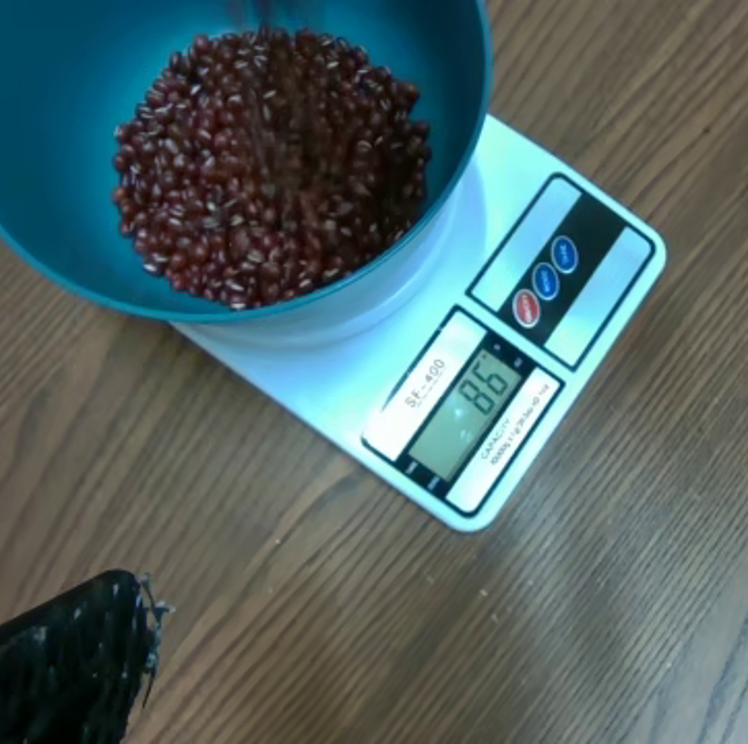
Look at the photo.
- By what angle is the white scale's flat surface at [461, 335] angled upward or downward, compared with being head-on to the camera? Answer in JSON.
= {"direction": "up", "degrees": 10}
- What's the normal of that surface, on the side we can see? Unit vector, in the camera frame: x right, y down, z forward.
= x=-0.04, y=-0.12, z=-0.99
